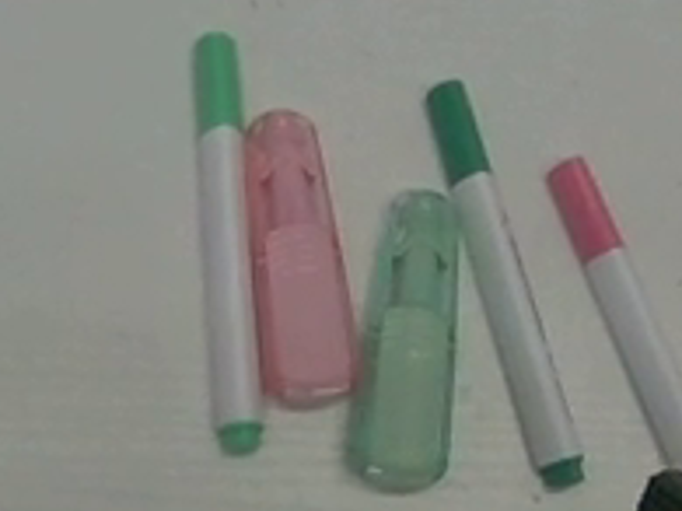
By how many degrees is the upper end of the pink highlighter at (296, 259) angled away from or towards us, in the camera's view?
21 deg away from us
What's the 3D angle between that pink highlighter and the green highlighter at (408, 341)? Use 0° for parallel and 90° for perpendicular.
13 deg
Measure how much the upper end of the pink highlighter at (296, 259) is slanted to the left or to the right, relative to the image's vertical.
7 deg to the left
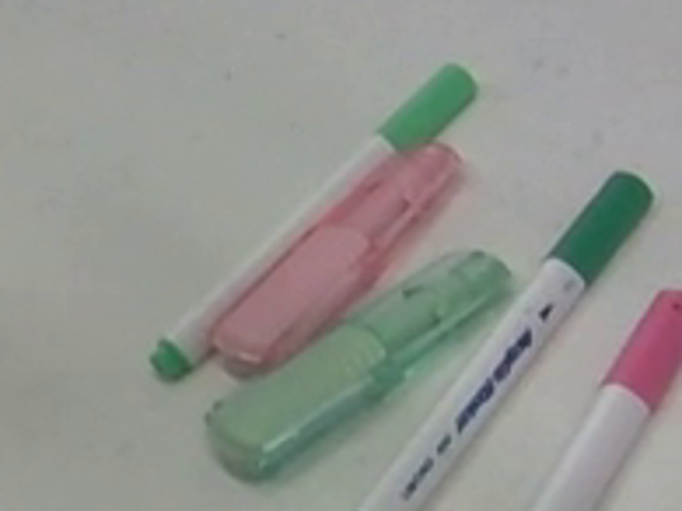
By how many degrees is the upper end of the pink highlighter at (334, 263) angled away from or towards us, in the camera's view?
25 deg away from us
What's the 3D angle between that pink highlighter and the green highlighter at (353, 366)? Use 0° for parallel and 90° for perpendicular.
13 deg
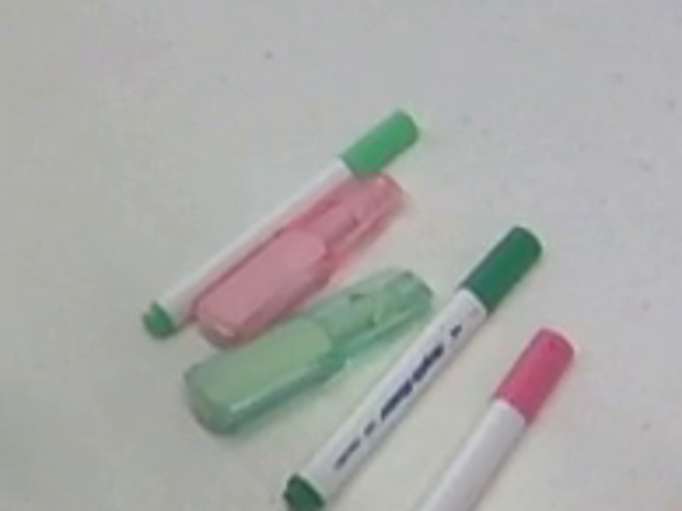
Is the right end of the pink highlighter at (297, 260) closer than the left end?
no
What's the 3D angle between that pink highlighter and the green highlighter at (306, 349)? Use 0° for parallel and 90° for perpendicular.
13 deg
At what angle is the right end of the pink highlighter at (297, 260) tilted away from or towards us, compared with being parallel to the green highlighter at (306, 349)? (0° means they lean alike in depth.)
9 deg away from us
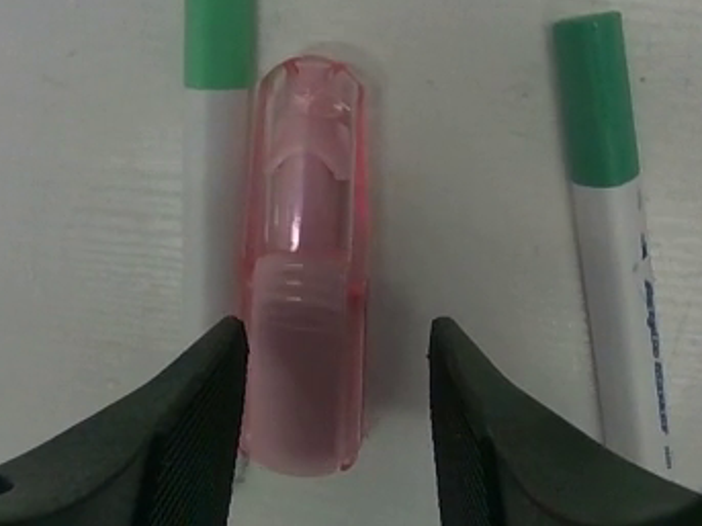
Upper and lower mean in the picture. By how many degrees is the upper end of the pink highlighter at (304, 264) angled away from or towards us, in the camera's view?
13 deg towards us
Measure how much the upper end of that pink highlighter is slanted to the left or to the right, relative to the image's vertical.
1 deg to the right
